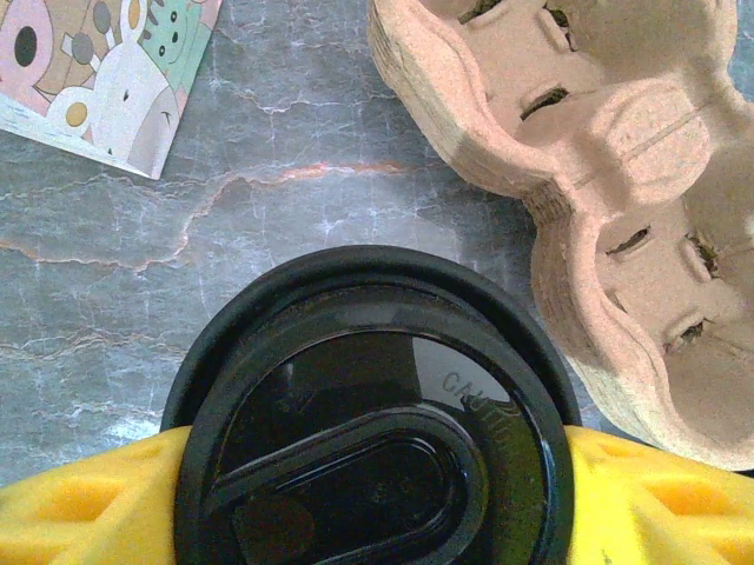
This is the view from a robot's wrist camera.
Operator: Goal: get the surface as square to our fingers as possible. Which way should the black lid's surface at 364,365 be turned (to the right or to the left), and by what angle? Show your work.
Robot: Normal (right, down, forward): (0.04, 0.09, -1.00)
Fingers: (0.01, -0.44, 0.90)
Result: turn it 3° to the left
